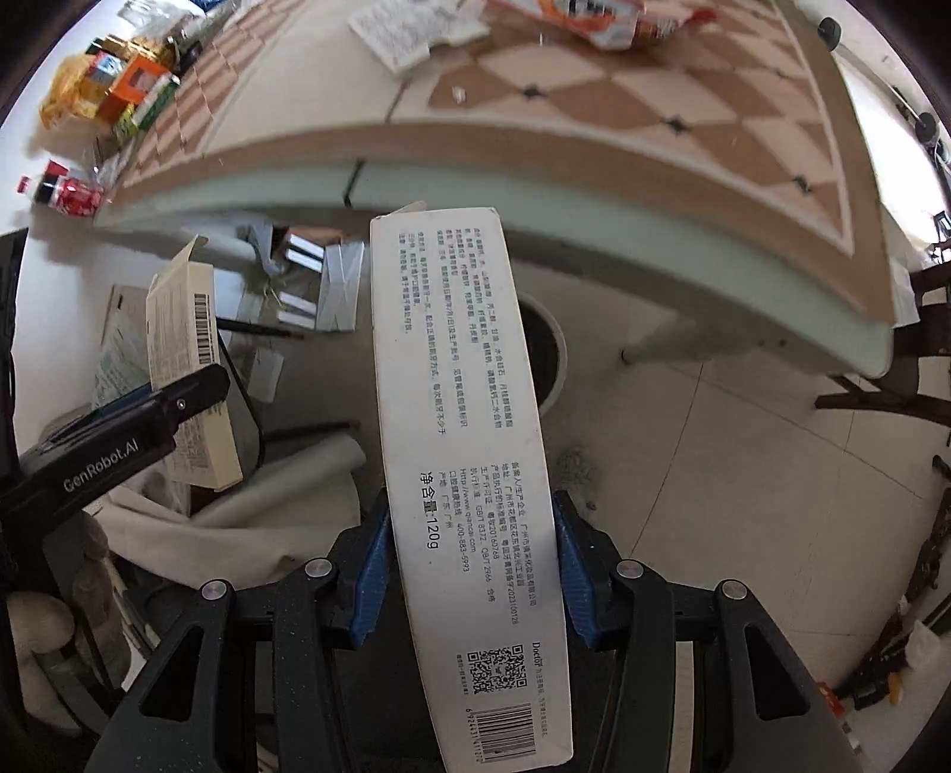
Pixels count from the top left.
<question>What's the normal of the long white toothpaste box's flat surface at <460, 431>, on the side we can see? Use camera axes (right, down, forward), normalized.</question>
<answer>(0.08, -0.25, -0.96)</answer>
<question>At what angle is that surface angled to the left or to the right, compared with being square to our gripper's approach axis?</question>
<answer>5° to the right</answer>
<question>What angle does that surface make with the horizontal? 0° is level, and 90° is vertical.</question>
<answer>26°</answer>
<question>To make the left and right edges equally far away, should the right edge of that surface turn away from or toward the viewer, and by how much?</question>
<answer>turn it 3° toward the viewer</answer>
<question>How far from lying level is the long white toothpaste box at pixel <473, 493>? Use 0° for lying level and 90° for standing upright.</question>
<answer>14°</answer>
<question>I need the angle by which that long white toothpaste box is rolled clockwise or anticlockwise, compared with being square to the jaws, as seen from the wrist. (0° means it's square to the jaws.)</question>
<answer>9° anticlockwise</answer>
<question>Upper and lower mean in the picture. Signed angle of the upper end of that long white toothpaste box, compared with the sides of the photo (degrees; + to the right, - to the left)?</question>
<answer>-8</answer>
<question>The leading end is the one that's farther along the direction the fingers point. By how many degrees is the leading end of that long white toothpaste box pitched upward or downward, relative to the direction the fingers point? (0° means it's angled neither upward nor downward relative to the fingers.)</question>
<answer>65° upward</answer>
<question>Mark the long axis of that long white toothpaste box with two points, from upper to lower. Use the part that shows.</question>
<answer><435, 206> and <515, 772></answer>
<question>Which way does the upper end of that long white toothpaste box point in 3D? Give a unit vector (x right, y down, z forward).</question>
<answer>(-0.14, -0.97, 0.22)</answer>
